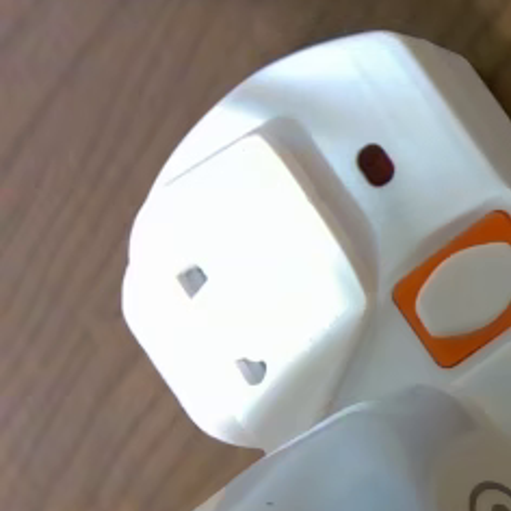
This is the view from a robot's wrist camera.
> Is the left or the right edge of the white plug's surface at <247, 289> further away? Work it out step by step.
Normal (right, down, forward): [-0.76, 0.07, -0.64]
Result: Left.
